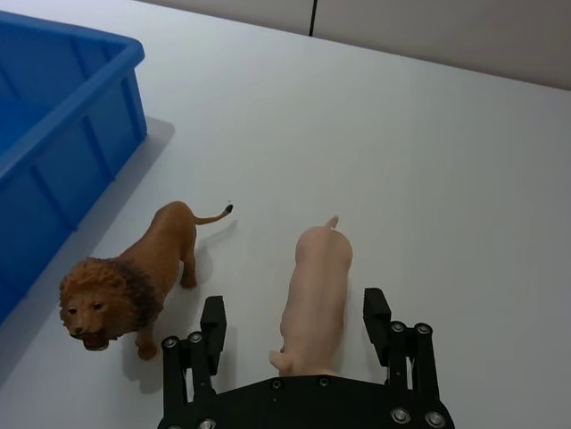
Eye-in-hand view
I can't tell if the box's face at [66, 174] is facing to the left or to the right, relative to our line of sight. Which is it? right
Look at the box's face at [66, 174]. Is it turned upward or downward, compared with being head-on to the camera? down
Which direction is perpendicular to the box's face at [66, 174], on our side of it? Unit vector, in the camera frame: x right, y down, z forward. (0.96, 0.26, 0.01)
